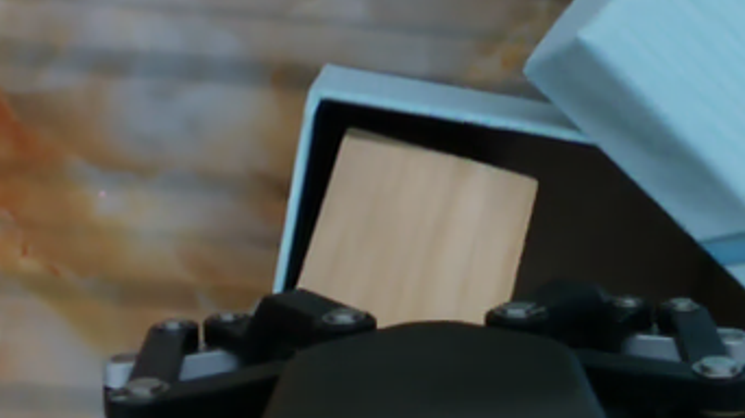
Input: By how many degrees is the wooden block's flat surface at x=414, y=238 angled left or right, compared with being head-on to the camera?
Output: right by 6°
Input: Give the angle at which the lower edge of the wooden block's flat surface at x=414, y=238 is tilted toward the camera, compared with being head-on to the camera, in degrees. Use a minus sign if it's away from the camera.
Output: -2
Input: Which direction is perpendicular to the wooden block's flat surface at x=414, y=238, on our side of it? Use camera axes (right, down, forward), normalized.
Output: [0.06, 0.00, -1.00]
